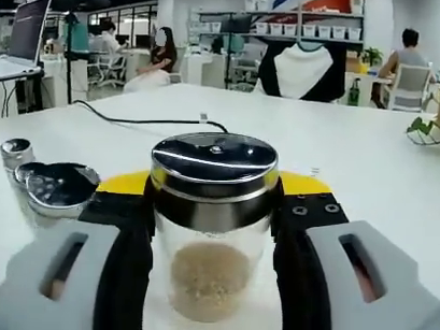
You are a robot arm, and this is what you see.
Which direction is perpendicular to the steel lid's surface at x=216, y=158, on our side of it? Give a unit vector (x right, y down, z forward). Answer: [0.02, -0.83, -0.56]
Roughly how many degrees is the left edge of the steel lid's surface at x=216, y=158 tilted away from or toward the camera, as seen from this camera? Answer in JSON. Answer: {"direction": "toward", "degrees": 2}
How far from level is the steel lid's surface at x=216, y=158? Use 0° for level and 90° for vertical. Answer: 4°
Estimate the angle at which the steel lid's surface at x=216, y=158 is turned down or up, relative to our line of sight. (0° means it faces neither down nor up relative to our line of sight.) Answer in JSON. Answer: {"direction": "up", "degrees": 58}
